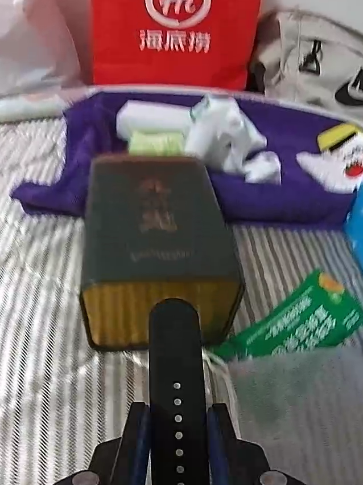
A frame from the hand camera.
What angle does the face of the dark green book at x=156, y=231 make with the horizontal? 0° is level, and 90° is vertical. 0°
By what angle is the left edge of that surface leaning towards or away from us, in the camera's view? towards us by 4°
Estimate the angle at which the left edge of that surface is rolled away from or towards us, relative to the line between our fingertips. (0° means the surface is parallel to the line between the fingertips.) towards us by 4°
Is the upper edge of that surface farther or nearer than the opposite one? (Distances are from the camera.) farther
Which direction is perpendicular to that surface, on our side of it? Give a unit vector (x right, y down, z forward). (0.10, -0.73, -0.68)
